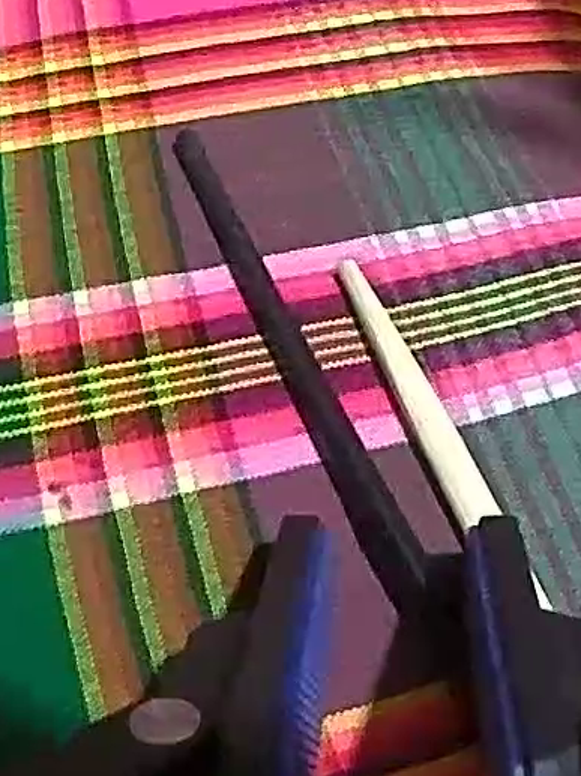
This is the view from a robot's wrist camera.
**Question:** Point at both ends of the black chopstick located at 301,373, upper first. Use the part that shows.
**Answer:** 181,132 and 427,612

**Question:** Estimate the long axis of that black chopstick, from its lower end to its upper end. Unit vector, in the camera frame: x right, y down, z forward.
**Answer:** x=-0.40, y=-0.80, z=0.44

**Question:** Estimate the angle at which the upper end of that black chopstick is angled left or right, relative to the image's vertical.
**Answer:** 27° left

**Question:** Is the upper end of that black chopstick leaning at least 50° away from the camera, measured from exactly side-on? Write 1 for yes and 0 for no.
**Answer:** 0

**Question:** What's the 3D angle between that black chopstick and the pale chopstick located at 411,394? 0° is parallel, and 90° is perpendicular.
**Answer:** 6°

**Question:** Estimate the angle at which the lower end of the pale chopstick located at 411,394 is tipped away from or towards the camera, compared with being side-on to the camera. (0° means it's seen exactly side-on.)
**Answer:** 29° towards the camera

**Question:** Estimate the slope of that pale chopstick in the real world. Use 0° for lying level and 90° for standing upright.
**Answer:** 5°

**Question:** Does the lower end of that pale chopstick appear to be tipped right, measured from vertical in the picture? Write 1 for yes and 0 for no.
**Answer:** 1

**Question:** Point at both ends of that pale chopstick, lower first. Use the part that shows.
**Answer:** 480,525 and 343,262

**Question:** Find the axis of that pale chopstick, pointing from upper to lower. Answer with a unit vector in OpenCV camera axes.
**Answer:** x=0.34, y=0.78, z=-0.53

